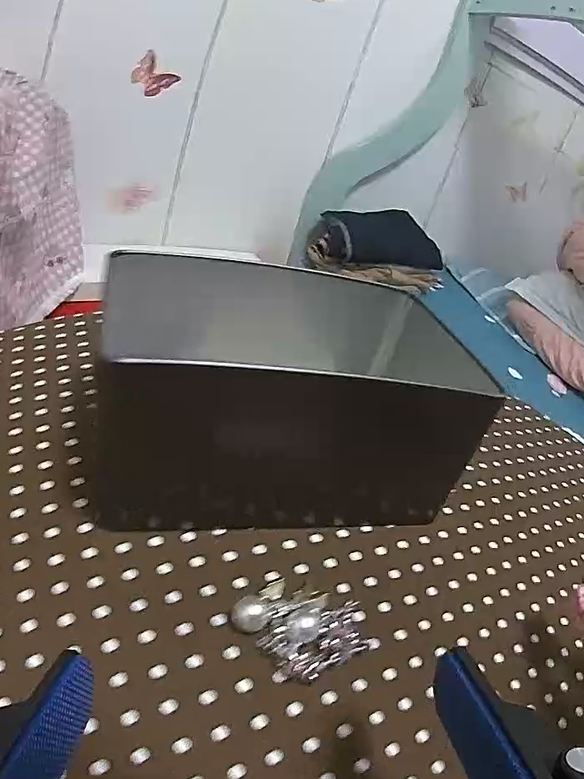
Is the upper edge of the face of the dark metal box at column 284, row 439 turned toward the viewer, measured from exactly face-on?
Yes
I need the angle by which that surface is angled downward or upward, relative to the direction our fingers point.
34° downward
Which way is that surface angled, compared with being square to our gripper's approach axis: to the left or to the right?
To the right
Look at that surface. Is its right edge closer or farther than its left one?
Farther
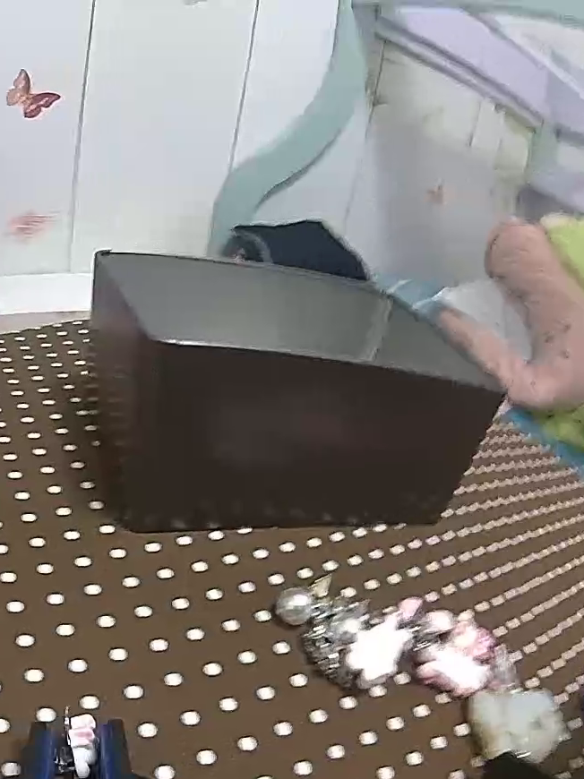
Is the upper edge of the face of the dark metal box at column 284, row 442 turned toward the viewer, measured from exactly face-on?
Yes
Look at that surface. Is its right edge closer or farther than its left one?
Farther
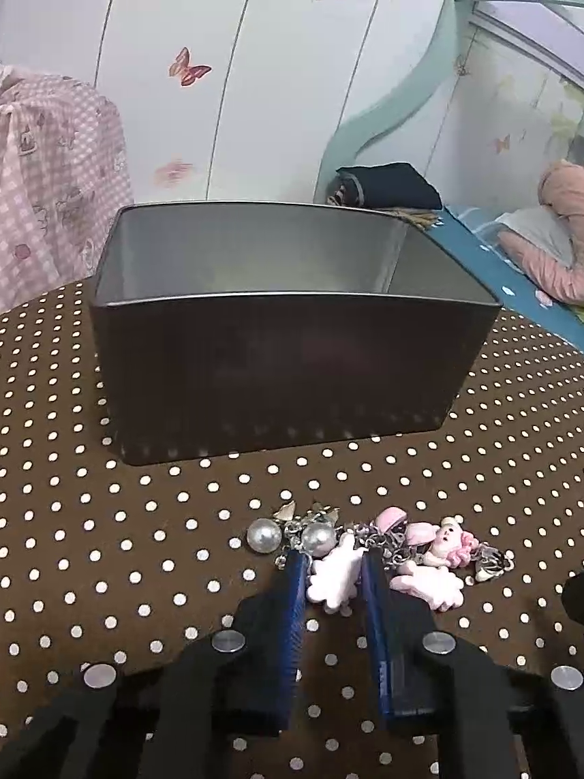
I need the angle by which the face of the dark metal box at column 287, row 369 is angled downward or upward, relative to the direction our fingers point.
38° downward
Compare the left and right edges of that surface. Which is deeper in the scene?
The right edge
